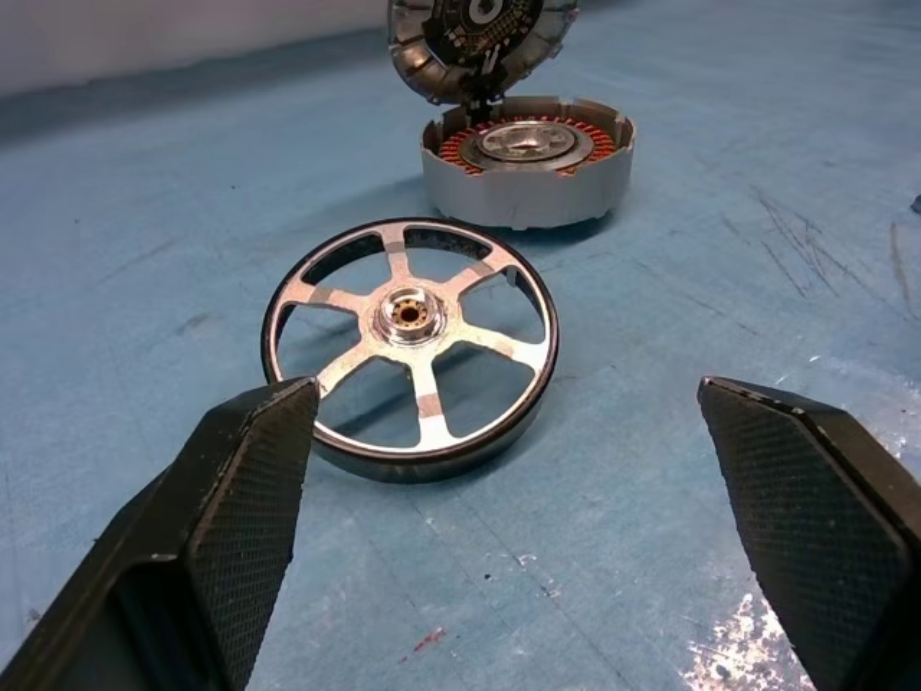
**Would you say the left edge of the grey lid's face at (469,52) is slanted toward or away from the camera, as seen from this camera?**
toward

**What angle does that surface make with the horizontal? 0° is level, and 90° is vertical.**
86°

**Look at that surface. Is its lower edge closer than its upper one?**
no

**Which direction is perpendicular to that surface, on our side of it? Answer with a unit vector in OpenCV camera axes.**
(0.35, 0.66, -0.67)

